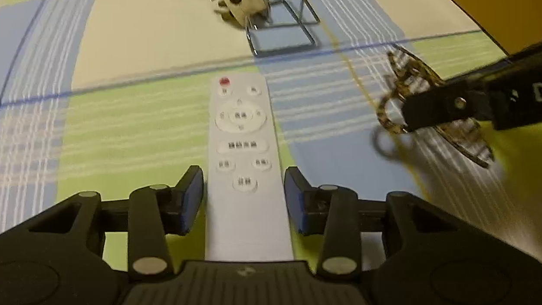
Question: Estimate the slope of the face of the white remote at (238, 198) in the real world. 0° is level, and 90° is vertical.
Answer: 9 degrees.

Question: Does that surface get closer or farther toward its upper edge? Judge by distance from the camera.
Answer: Farther.

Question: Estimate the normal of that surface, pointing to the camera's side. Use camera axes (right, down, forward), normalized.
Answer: x=-0.02, y=-0.62, z=-0.79

